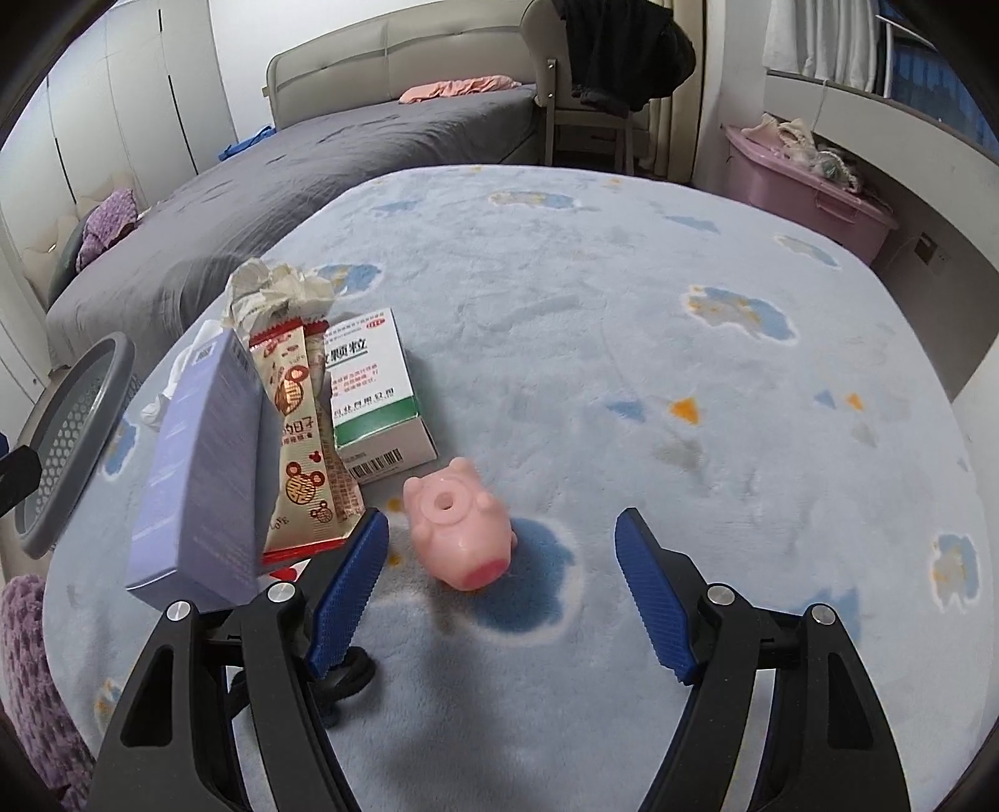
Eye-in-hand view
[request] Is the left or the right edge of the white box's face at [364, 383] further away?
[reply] The left edge.
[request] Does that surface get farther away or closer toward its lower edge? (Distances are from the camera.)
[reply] Closer.
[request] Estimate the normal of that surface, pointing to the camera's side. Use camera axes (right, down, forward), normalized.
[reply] x=-0.11, y=-0.61, z=-0.78
